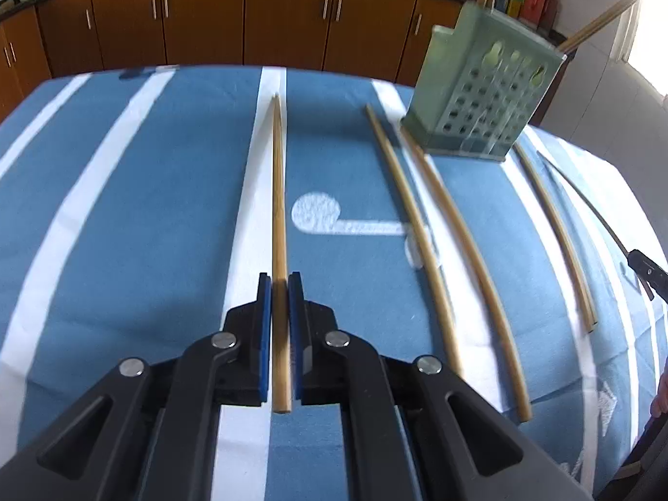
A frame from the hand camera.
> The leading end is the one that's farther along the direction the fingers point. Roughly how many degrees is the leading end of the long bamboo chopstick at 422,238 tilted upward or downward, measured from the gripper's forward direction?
35 degrees upward
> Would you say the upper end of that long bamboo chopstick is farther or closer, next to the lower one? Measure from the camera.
farther
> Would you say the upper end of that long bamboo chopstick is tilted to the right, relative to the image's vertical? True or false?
false
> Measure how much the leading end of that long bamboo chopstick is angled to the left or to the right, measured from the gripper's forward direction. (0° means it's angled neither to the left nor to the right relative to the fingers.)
1 degree to the left
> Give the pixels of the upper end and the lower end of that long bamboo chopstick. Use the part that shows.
366,105 and 457,376
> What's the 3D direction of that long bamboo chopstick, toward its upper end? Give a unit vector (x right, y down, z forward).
x=-0.13, y=-0.84, z=0.52
